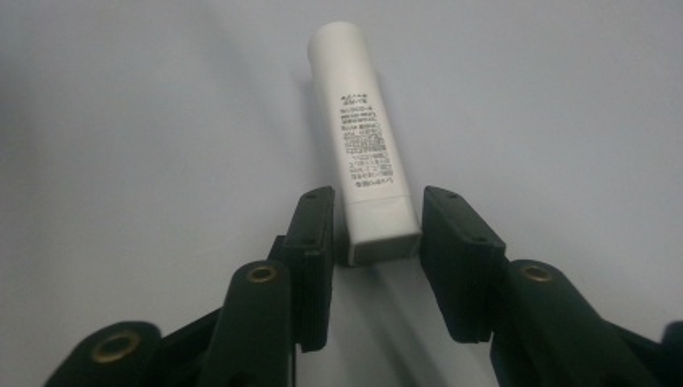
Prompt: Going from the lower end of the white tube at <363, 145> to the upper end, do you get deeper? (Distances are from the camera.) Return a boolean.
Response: True

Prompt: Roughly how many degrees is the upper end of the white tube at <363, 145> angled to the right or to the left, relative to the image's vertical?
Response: To the left by 14 deg

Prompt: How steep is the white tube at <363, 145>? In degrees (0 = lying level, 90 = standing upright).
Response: 3 deg

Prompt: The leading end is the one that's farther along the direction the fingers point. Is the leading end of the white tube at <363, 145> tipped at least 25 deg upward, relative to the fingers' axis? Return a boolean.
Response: True

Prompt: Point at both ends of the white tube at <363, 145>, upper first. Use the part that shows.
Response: <332, 22> and <391, 260>

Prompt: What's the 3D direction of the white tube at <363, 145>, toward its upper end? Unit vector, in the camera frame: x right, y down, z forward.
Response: [-0.17, -0.86, 0.48]

